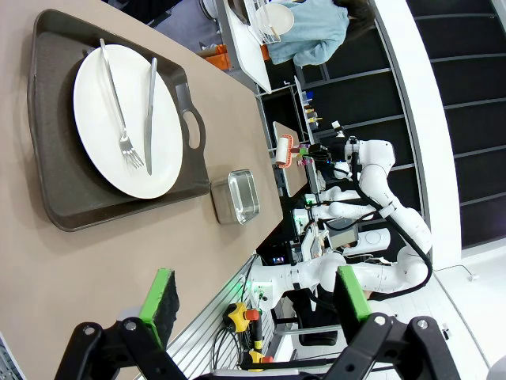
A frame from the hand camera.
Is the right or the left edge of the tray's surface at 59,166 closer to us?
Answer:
The left edge.
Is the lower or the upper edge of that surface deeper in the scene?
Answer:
The upper edge.
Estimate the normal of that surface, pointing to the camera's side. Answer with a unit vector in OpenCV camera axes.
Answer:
x=0.90, y=-0.19, z=-0.40
